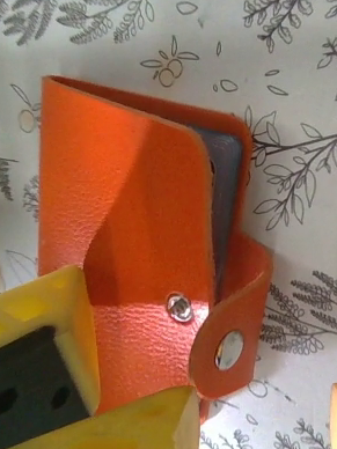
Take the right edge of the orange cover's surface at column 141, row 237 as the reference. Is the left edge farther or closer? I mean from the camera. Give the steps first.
Normal (right, down, forward): (-0.73, 0.19, -0.66)
Result: Farther.
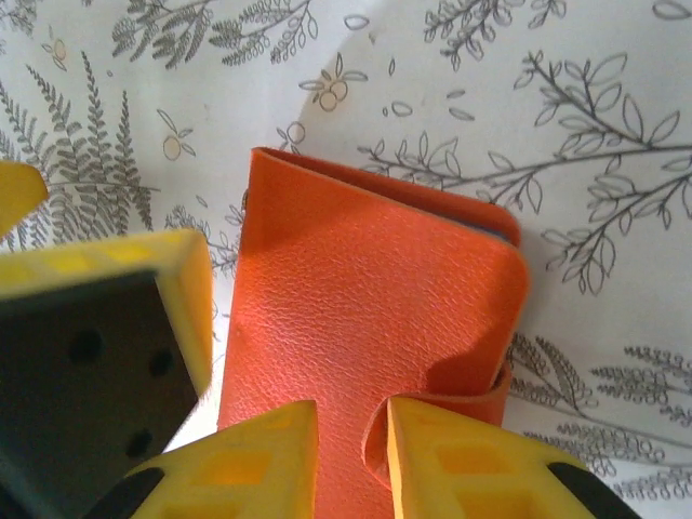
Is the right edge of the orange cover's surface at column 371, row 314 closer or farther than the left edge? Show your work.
Normal (right, down, forward): (-0.52, 0.13, -0.84)
Result: Closer.
